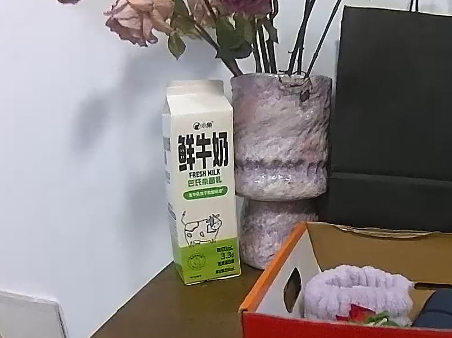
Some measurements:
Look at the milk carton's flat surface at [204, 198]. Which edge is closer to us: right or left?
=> The left edge
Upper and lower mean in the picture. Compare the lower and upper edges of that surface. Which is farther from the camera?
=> The lower edge
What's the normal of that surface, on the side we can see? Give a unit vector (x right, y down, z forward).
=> x=0.27, y=0.12, z=-0.96
